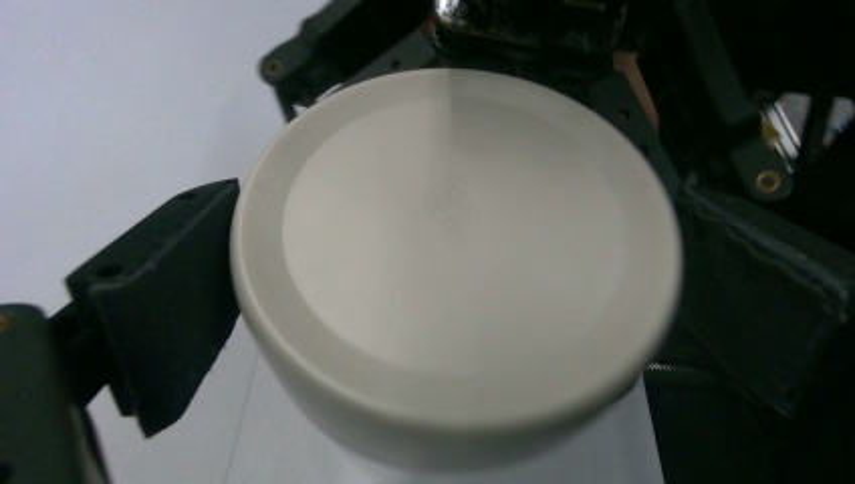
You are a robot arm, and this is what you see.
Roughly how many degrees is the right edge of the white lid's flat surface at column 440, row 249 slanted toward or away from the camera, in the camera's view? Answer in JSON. {"direction": "away", "degrees": 2}
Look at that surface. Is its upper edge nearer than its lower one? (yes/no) no
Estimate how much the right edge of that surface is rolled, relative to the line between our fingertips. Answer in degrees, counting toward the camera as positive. 0
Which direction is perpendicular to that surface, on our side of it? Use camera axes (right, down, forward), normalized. [0.00, -0.39, -0.92]
